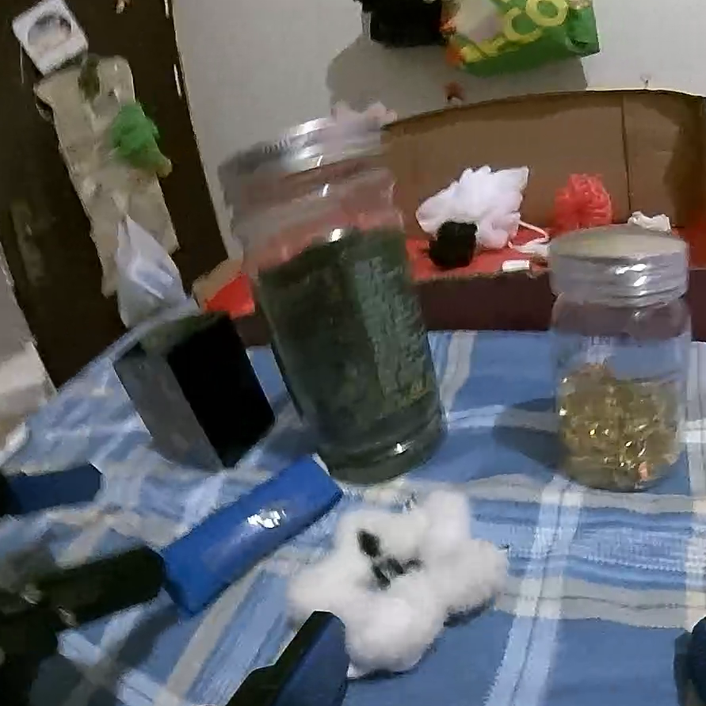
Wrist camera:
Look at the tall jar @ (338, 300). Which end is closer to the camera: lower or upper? upper
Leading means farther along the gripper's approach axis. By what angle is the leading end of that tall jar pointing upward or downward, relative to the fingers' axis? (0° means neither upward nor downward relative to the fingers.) down by 65 degrees
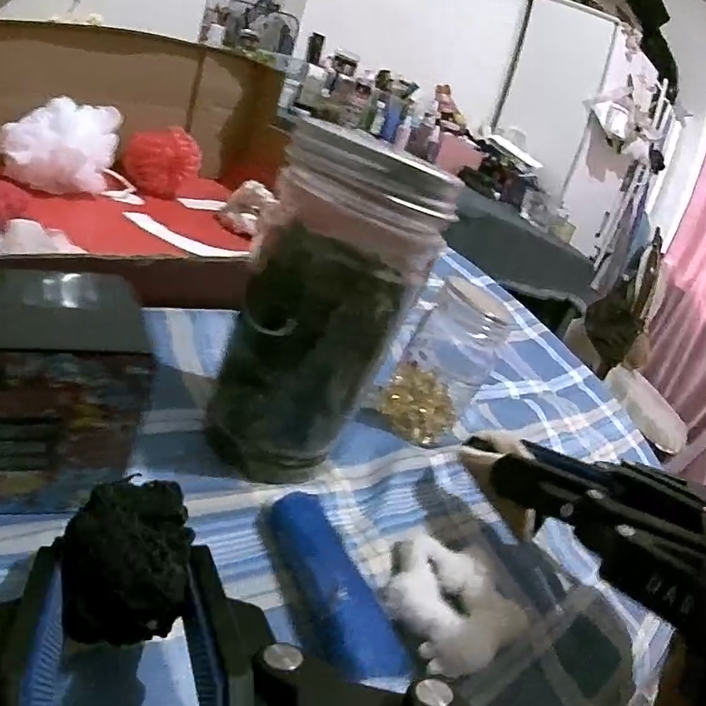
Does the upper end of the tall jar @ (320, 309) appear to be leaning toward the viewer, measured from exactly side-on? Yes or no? yes
